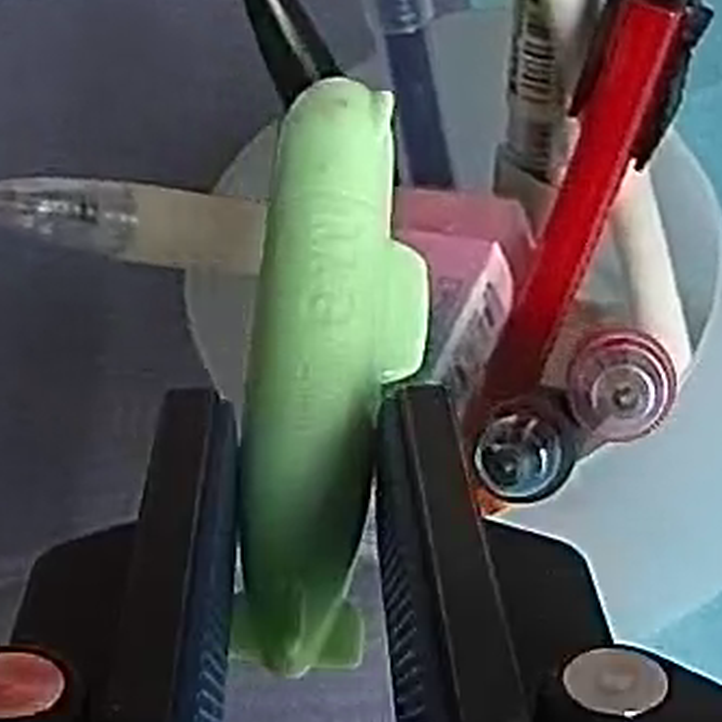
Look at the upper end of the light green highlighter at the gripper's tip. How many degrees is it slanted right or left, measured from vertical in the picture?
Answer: Right by 7 degrees
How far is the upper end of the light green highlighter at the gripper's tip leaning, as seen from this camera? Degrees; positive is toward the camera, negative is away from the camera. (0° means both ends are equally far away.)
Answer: -14
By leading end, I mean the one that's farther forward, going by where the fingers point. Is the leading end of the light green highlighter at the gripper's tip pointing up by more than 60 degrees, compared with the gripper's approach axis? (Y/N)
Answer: N
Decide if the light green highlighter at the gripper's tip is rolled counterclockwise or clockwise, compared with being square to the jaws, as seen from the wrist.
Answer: Clockwise
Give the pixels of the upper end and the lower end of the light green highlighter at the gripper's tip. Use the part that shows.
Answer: column 350, row 79 and column 280, row 673
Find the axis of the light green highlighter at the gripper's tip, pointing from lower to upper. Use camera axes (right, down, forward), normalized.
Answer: [0.10, -0.97, 0.24]
